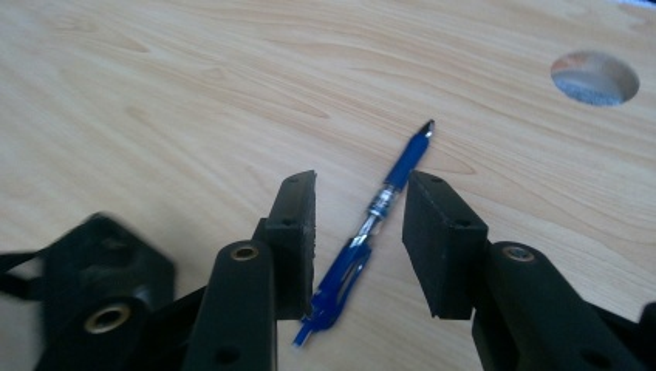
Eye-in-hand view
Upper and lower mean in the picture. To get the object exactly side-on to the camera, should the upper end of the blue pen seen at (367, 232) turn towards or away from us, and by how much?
Turn it towards us by 20 deg
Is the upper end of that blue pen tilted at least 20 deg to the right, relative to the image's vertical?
Yep
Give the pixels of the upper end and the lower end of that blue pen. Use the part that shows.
(428, 119) and (301, 350)
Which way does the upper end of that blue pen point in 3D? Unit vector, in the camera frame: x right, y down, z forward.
(0.50, -0.79, 0.36)
